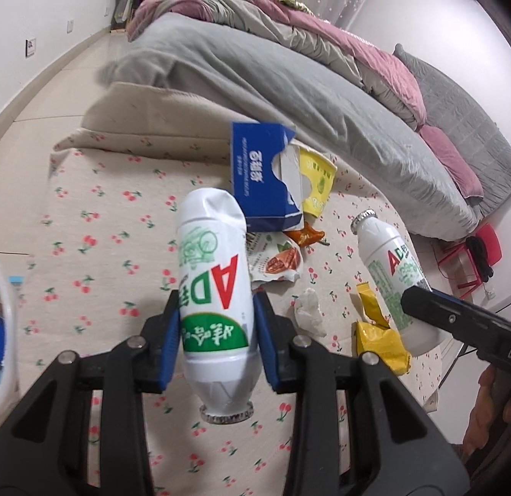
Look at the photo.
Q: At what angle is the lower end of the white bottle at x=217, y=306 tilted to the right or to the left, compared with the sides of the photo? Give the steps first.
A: Ends: lower x=227, y=423; upper x=208, y=187
Result: right by 5°
